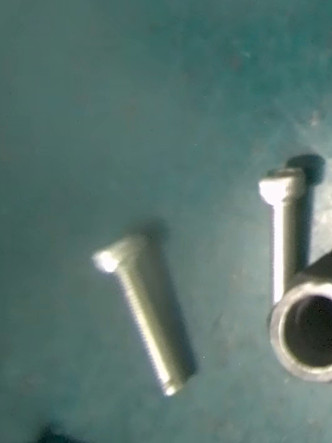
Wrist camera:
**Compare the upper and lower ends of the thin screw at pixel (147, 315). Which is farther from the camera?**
The lower end

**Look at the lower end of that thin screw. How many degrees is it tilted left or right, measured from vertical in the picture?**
23° right

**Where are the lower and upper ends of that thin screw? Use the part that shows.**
(179, 390) and (115, 240)

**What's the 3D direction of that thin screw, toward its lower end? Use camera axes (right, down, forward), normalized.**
x=0.38, y=0.92, z=0.09

